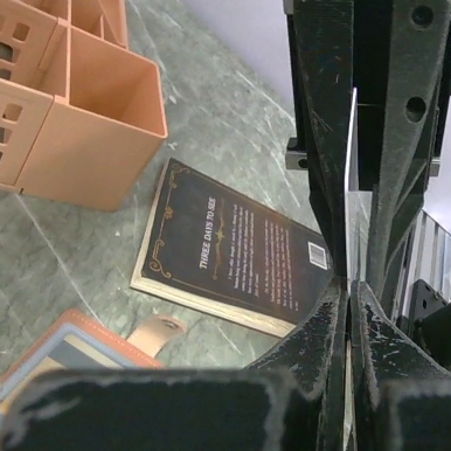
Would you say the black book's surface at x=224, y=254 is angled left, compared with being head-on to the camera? No
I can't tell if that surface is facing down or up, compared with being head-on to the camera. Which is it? Up
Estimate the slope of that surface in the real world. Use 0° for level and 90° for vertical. 3°
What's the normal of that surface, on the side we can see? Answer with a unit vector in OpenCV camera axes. (0.51, -0.60, -0.61)
